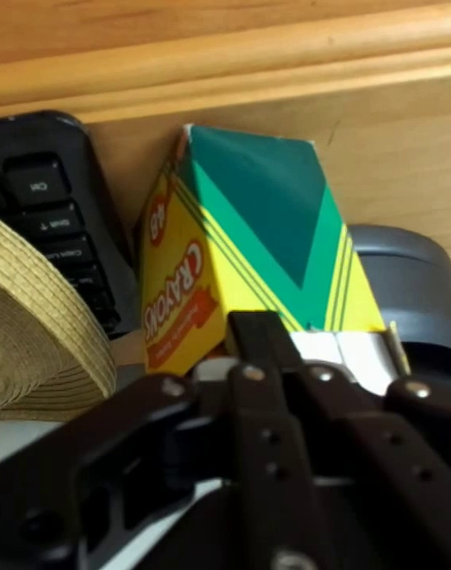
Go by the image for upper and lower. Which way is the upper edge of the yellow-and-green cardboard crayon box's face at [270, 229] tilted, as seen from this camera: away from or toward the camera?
Away from the camera

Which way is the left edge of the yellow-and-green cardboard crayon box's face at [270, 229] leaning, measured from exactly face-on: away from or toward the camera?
Toward the camera

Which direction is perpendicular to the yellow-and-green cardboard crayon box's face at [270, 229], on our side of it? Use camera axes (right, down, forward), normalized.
[0.37, -0.57, -0.73]

